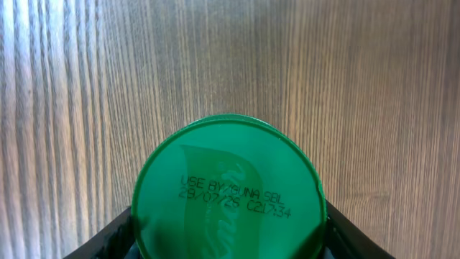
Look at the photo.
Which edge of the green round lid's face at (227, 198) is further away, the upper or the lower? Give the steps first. Normal (right, down, forward): x=0.01, y=0.11, z=-0.99
Result: Lower.
